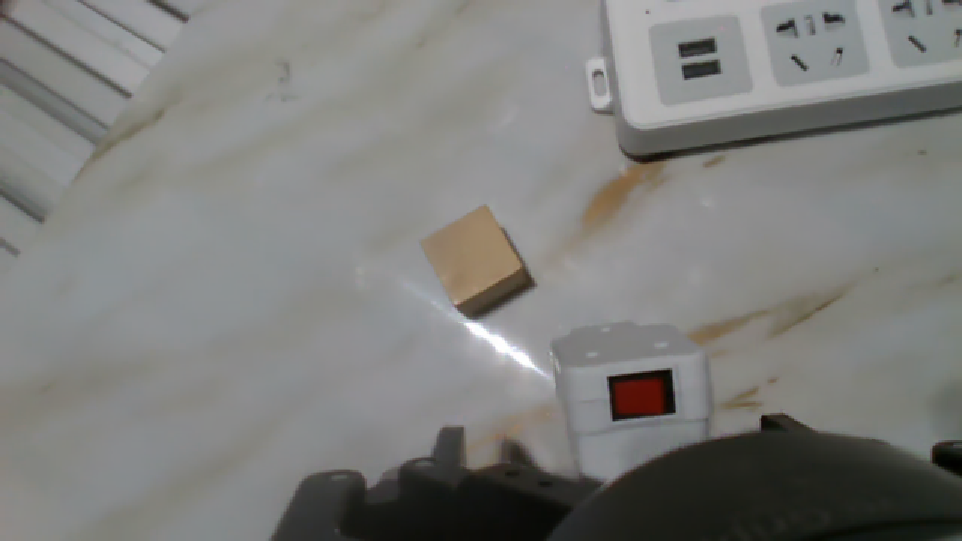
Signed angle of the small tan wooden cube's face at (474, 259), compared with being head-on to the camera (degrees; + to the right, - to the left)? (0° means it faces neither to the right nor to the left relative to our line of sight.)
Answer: -8
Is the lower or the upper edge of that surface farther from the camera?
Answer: Upper
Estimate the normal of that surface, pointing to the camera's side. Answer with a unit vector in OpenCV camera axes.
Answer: x=-0.13, y=-0.21, z=-0.97
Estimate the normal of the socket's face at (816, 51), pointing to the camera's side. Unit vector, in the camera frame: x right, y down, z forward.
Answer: x=-0.14, y=-0.16, z=-0.98
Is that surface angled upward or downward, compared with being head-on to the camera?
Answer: Up
